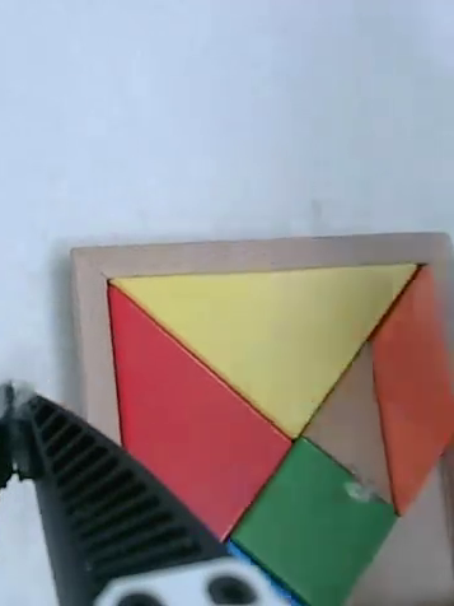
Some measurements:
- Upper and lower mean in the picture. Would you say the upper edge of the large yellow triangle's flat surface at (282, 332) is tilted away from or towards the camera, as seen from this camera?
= away from the camera
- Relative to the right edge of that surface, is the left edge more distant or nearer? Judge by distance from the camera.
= nearer
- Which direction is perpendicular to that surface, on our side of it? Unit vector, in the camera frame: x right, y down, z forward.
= [0.37, -0.18, -0.91]
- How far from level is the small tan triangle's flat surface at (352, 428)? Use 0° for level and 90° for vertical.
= 1 deg
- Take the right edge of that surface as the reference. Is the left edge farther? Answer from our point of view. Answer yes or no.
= no
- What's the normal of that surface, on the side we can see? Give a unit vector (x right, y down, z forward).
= [0.39, -0.15, -0.91]
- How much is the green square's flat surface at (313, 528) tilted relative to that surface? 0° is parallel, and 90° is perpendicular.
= 1 deg
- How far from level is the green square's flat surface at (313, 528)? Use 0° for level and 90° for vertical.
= 2 deg
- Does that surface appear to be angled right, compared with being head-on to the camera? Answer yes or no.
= yes
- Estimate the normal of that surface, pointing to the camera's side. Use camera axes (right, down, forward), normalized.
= [0.38, -0.13, -0.92]
